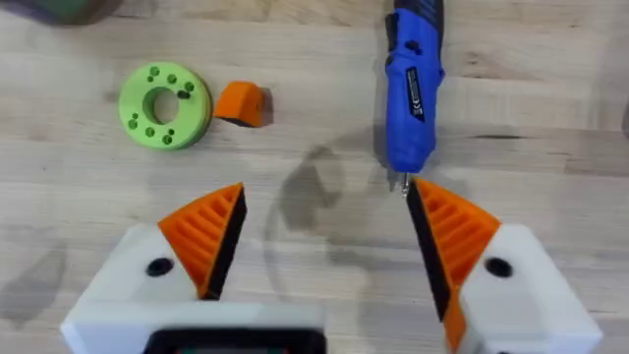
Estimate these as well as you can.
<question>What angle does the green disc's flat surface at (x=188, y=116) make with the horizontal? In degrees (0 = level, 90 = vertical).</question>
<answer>1°</answer>
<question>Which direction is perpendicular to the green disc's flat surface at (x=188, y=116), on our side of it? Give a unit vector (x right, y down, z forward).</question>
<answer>[-0.06, 0.05, -1.00]</answer>
